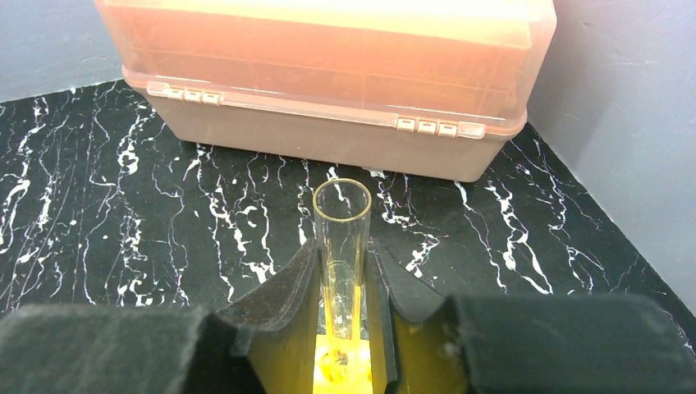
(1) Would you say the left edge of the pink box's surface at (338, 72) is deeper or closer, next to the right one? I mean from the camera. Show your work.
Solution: Normal (right, down, forward): [-0.19, 0.75, -0.63]
Result: deeper
